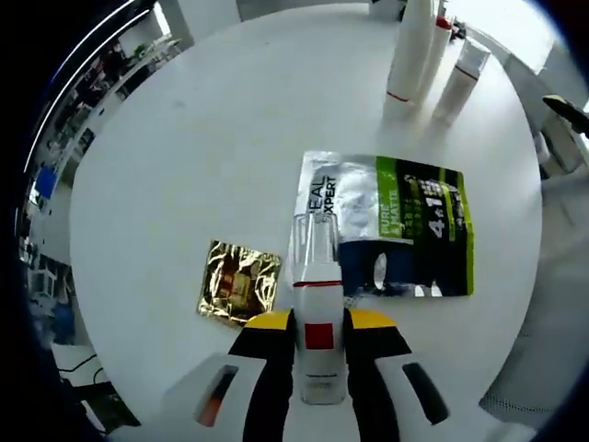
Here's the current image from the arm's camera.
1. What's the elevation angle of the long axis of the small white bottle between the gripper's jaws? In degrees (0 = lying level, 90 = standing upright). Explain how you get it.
Ends: upper (315, 213); lower (322, 404)
Axis, lower to upper (right, down, forward): [0.01, -0.92, 0.39]
Up: [-0.14, -0.33, -0.93]
Result: 3°
